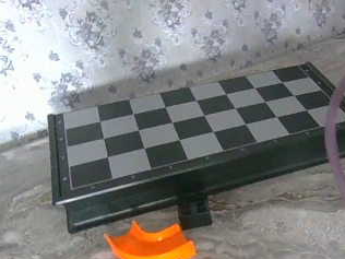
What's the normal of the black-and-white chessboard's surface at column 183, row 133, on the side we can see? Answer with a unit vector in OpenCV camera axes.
[-0.18, -0.84, -0.52]
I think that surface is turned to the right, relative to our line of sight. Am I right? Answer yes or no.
no
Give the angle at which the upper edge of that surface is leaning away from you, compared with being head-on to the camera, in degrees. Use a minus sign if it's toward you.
58
